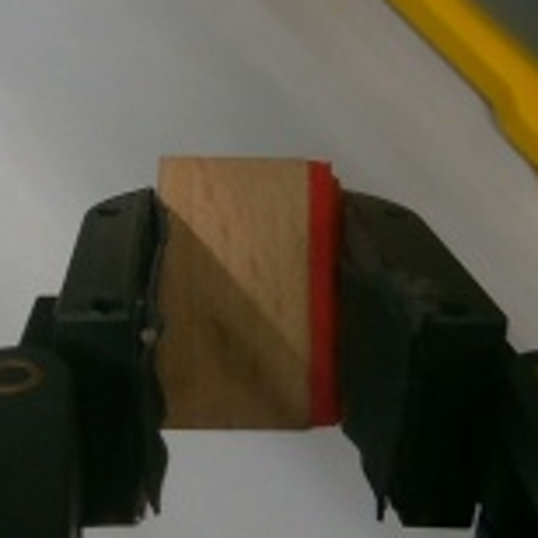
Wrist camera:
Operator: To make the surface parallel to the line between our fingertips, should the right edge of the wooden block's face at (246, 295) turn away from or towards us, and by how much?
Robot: Turn it away from us by 7°
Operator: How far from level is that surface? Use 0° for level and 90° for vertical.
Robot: 9°
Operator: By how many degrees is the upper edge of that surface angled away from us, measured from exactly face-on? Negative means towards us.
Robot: 2
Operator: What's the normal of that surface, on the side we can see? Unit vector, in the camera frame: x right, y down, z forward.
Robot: [0.01, -0.07, -1.00]
